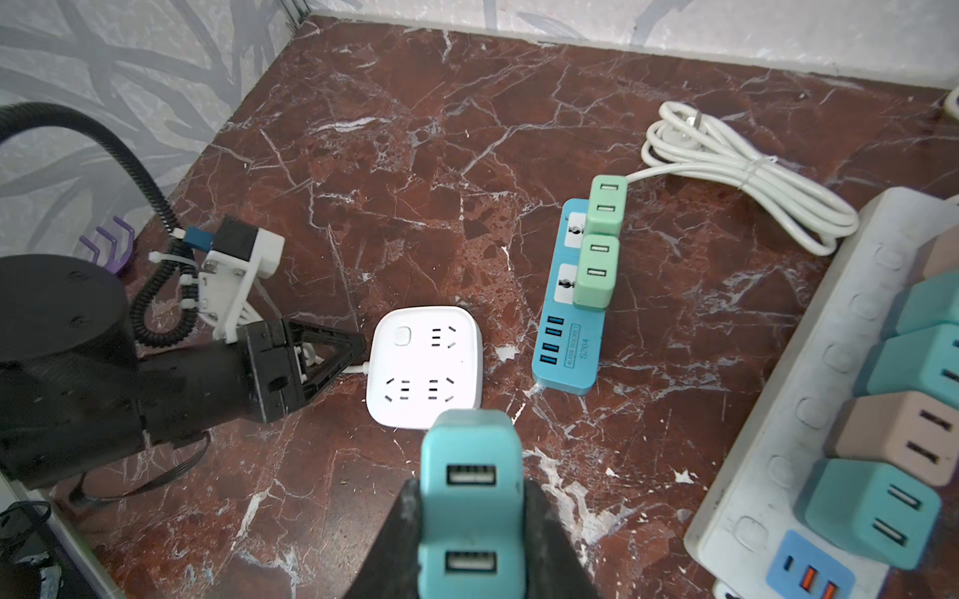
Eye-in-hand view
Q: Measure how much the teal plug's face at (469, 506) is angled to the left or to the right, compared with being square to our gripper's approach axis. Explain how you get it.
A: Normal (right, down, forward): (0.02, -0.19, -0.98)
Fingers: (-0.04, -0.45, 0.89)
Result: left by 2°
